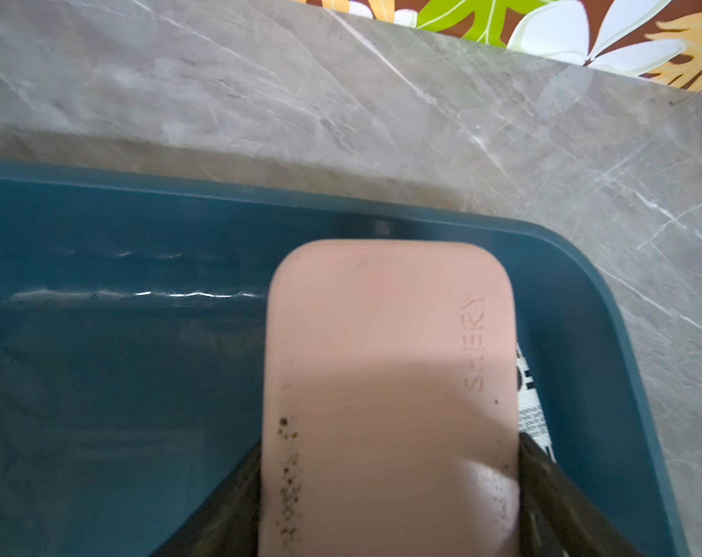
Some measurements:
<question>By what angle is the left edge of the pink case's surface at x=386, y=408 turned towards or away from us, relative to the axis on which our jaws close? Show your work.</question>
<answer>Normal (right, down, forward): (-0.02, -0.14, -0.99)
Line between the fingertips: (0.99, 0.00, -0.14)
Result: Towards us by 7 deg</answer>
